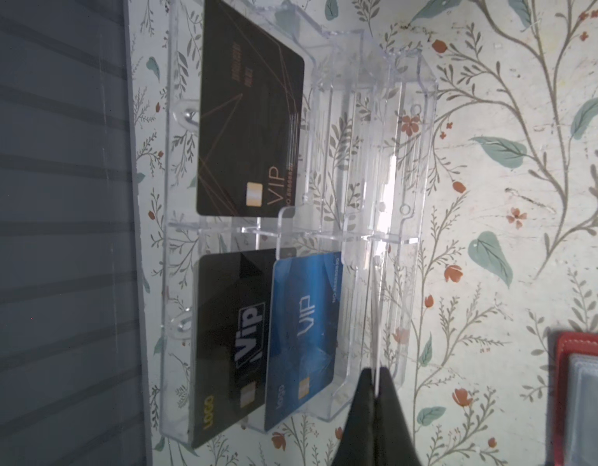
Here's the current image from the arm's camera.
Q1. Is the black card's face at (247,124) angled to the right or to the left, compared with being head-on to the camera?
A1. Right

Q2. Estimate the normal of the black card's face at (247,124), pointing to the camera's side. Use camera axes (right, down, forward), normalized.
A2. [0.56, 0.17, -0.81]

